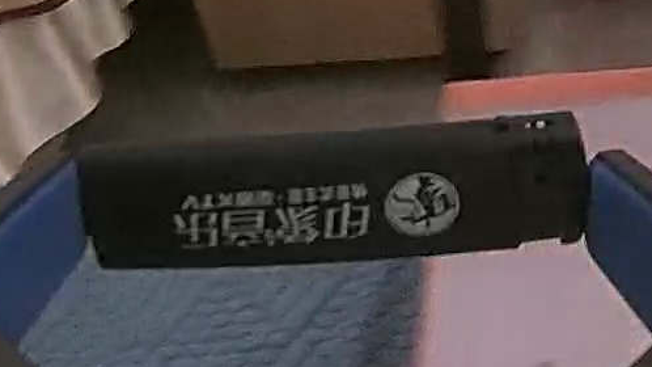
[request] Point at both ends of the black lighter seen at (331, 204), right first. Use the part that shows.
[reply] (589, 177) and (72, 218)
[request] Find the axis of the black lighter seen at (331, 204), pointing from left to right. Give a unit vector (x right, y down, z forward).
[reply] x=1.00, y=-0.08, z=-0.02
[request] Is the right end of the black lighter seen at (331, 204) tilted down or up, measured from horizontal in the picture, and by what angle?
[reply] Up by 5°
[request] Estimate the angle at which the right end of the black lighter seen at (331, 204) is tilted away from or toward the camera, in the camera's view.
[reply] Toward the camera by 1°
